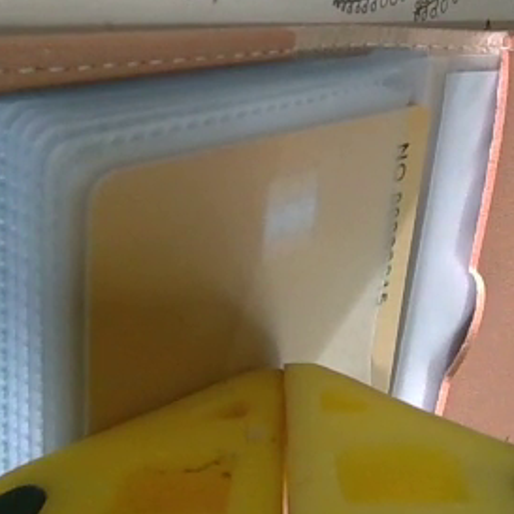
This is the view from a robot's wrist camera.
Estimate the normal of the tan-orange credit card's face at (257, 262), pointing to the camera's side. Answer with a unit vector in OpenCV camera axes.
x=0.67, y=0.34, z=-0.65
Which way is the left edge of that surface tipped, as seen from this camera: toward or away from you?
Toward.
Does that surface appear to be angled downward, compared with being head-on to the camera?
Yep.
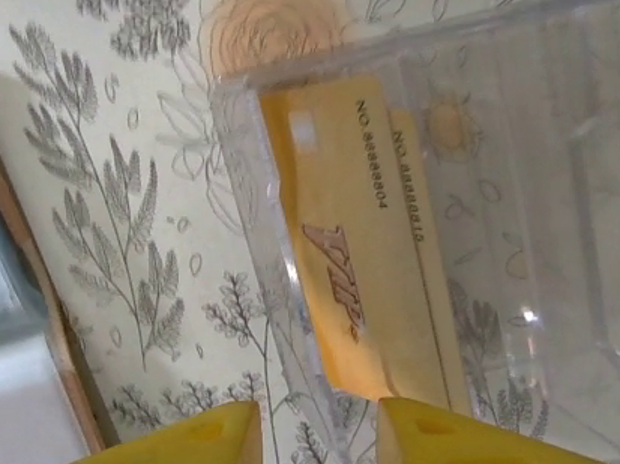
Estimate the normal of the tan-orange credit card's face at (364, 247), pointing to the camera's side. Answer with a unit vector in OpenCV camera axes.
x=-0.70, y=0.35, z=-0.62
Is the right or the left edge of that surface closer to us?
Right.
